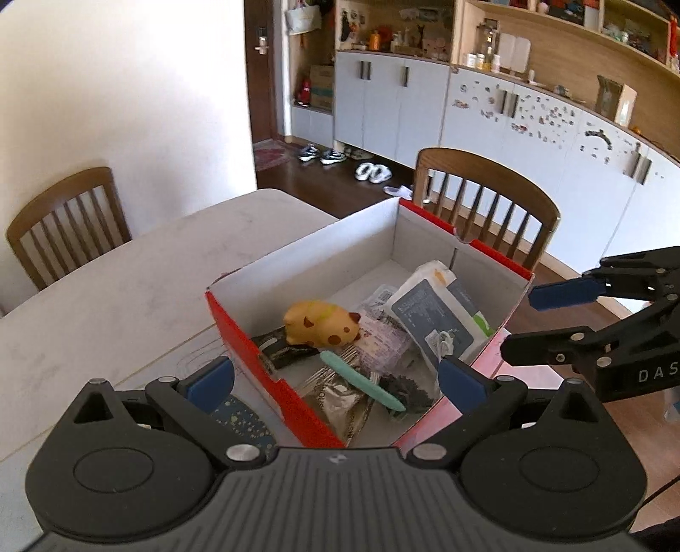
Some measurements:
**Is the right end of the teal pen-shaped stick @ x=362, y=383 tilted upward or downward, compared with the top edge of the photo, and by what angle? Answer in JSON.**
{"direction": "down", "degrees": 36}

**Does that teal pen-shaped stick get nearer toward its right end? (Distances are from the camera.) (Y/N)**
Y

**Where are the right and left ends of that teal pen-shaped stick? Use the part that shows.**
x=404, y=413 and x=321, y=352

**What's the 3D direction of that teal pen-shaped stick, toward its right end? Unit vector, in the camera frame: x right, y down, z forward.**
(0.76, 0.48, -0.44)

